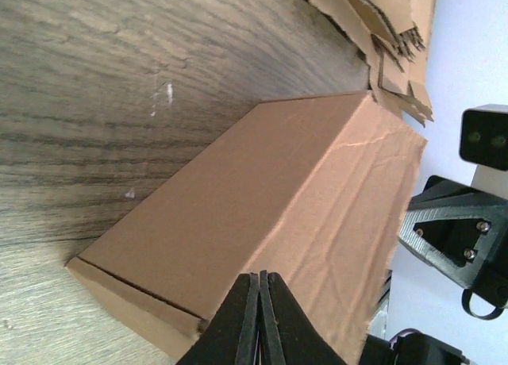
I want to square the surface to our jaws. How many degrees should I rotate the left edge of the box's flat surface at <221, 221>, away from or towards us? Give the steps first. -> Normal (right, down, forward): [-0.31, -0.80, -0.51]
Line between the fingertips: [1.00, -0.01, -0.02]
Result: Turn it towards us by 17°.
